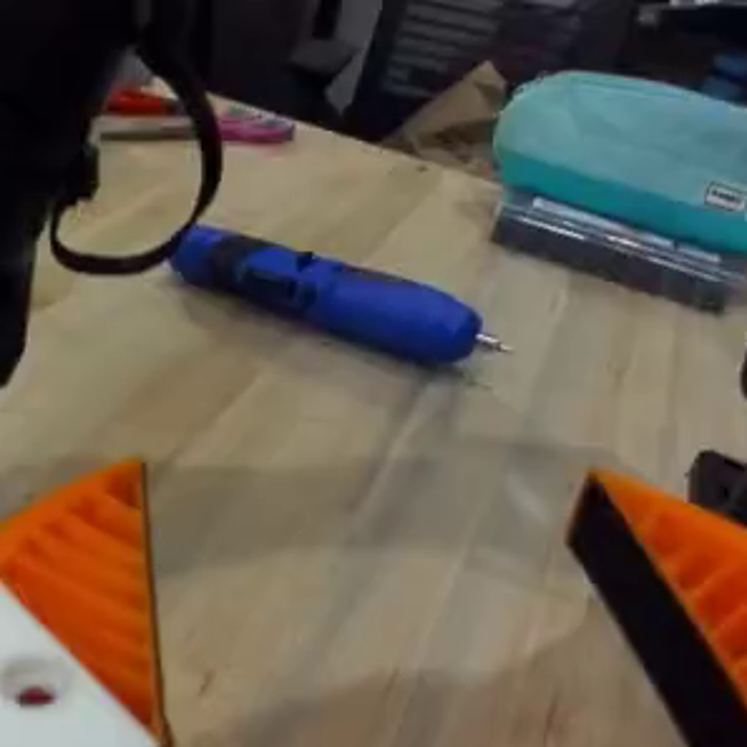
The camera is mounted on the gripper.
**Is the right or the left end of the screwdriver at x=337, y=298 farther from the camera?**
the left end

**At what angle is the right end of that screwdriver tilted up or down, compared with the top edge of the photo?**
18° down

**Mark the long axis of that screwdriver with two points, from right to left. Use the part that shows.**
x=507, y=355 and x=175, y=244

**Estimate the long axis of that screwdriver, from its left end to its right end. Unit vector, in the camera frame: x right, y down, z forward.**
(0.94, 0.35, -0.07)

